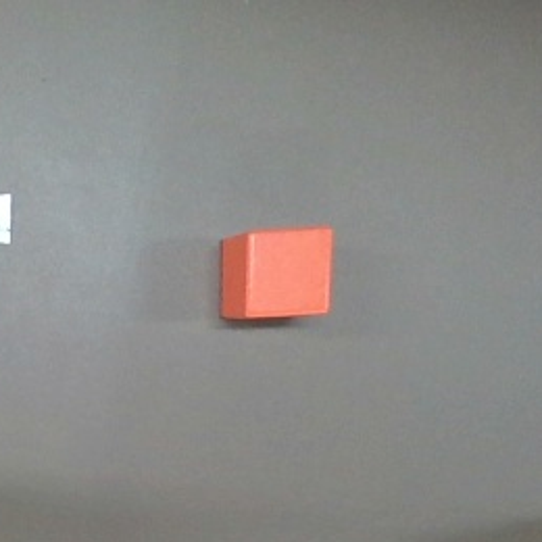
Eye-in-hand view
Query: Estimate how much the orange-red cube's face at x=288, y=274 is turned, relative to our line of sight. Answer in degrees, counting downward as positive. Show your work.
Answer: Normal (right, down, forward): (0.29, -0.03, -0.96)
Result: -2
